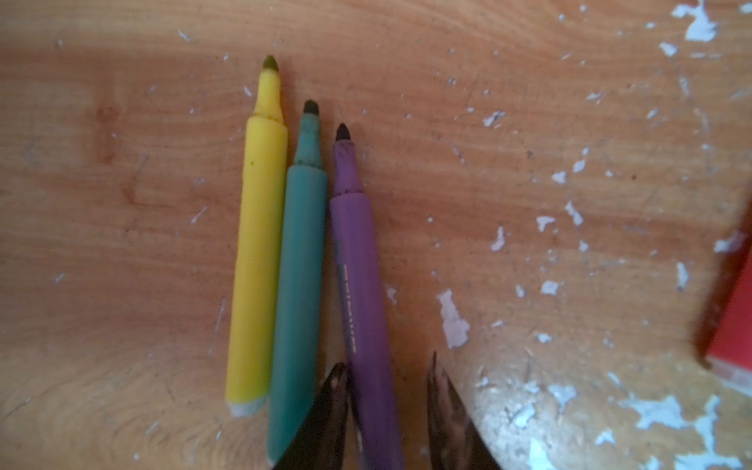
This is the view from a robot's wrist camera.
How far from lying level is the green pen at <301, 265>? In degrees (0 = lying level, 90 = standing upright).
0 degrees
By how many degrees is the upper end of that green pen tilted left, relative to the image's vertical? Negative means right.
-3
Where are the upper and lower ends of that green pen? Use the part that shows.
<311, 100> and <290, 462>
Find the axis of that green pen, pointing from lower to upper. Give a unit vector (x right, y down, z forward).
[0.04, -1.00, 0.03]
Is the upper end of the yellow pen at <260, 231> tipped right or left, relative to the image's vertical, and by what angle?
right by 4 degrees
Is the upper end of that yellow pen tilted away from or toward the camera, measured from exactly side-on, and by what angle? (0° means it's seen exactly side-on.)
away by 4 degrees
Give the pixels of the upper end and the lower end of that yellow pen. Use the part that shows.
<271, 55> and <249, 415>
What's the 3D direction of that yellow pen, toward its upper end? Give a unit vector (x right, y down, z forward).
[0.03, -1.00, 0.05]
